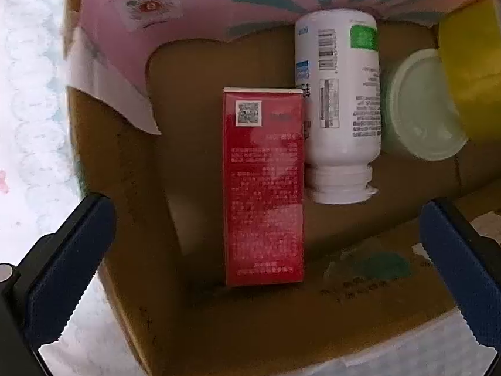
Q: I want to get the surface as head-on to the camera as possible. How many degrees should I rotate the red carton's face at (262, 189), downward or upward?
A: turn it upward by 12 deg
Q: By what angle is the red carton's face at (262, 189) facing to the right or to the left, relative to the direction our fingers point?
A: to the right by 8 deg
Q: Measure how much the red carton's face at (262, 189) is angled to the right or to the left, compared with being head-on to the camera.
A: to the right by 8 deg
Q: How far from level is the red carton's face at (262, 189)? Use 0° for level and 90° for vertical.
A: 3 deg
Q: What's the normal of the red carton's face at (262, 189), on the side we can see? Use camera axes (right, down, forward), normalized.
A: x=0.10, y=0.20, z=-0.98
